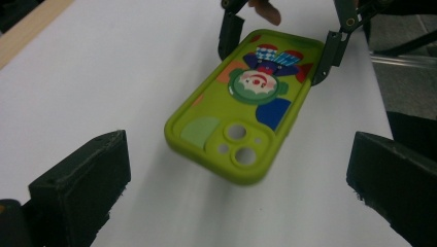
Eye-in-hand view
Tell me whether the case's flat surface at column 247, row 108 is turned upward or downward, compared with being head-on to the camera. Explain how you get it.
Normal (right, down, forward): (-0.08, -0.62, -0.78)
Result: up
